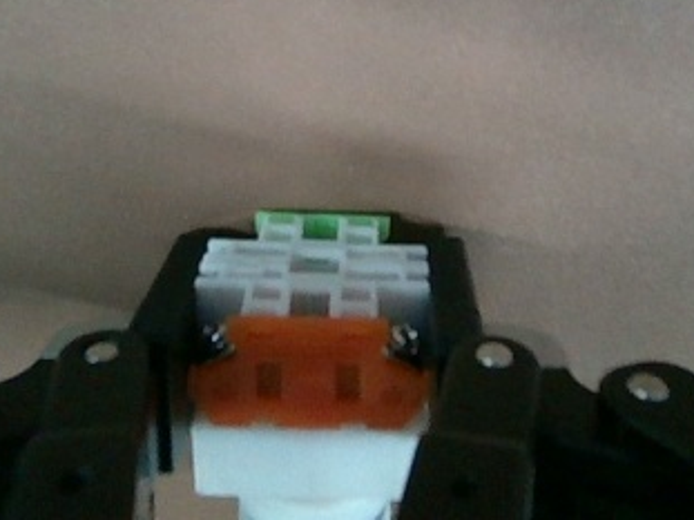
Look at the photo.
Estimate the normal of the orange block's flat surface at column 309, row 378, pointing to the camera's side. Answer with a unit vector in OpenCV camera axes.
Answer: [-0.02, 0.11, -0.99]
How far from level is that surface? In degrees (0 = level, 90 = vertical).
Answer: 28 degrees
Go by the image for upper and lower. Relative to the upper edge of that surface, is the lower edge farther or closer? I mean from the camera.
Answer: farther
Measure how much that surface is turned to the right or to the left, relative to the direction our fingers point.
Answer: 1 degree right
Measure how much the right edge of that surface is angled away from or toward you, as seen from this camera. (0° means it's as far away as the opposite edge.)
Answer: 4 degrees toward
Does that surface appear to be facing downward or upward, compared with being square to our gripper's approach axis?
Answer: up
